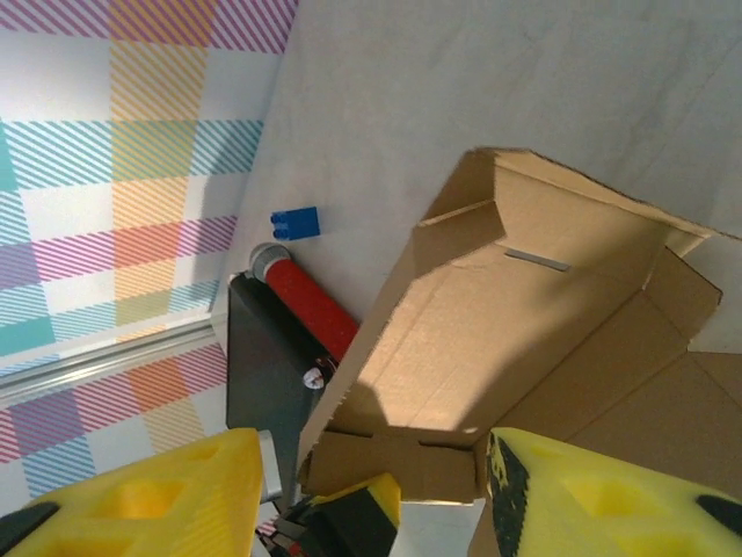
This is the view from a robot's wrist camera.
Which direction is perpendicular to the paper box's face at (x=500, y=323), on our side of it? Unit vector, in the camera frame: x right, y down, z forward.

[0.11, 0.70, -0.71]

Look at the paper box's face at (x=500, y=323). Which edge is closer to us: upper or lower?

the upper edge

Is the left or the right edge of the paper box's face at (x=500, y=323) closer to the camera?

the left edge

